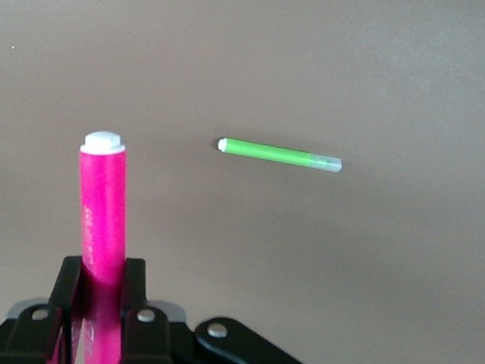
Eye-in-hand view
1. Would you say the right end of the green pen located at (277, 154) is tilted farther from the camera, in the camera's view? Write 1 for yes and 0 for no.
1
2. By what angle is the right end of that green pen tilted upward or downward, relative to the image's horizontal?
10 degrees down
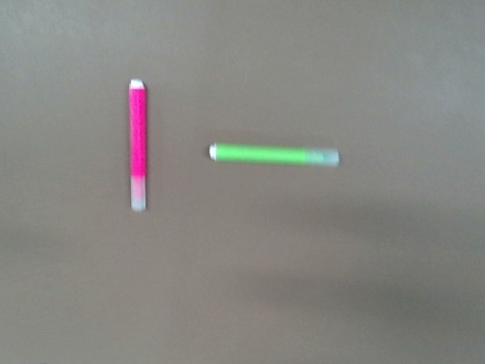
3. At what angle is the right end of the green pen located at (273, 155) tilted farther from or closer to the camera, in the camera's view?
8 degrees farther
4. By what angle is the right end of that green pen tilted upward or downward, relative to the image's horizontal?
3 degrees down
